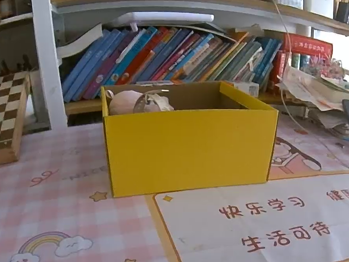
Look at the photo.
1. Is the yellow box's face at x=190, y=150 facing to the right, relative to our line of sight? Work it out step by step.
Normal (right, down, forward): x=0.23, y=0.34, z=-0.91
Result: Yes.
